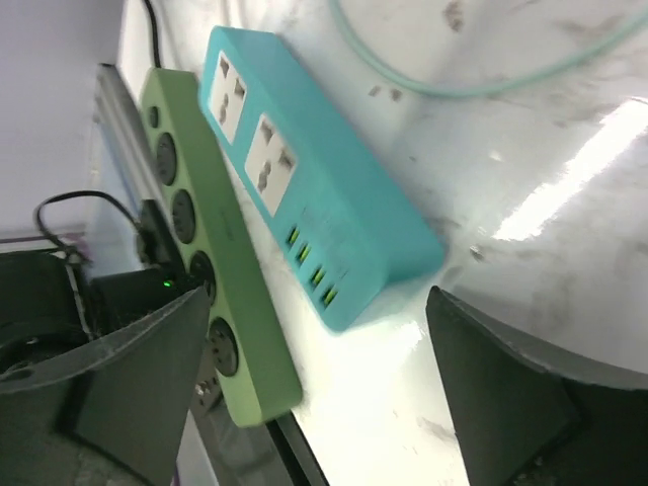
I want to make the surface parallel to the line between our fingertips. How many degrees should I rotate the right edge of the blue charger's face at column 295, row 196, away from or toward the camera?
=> turn it away from the camera by 49 degrees
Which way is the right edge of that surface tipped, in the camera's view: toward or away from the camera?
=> toward the camera
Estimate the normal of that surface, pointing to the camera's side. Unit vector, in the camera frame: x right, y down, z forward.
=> (-0.75, 0.12, -0.65)
